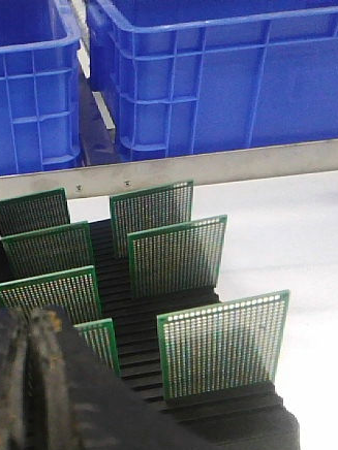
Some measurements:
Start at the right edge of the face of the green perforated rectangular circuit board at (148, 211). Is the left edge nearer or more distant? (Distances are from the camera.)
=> nearer
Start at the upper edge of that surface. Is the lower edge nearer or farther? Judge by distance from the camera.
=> farther
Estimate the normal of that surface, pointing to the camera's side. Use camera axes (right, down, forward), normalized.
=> x=0.32, y=0.70, z=-0.63
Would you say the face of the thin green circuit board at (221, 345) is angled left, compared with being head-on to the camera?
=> no
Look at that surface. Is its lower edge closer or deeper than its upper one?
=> deeper
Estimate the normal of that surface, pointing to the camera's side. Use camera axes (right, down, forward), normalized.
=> x=0.31, y=0.60, z=-0.73
